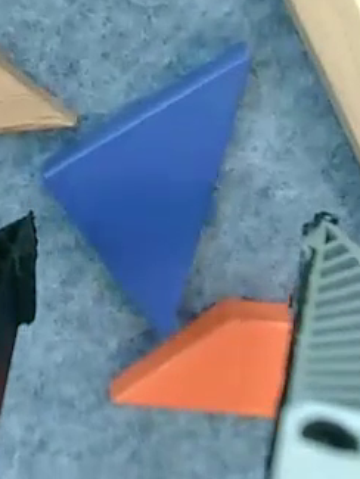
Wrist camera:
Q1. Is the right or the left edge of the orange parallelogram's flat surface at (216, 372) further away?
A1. right

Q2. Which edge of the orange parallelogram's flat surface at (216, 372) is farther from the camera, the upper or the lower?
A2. lower

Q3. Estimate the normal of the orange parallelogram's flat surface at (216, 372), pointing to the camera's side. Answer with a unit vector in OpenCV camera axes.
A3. x=0.14, y=0.47, z=-0.87

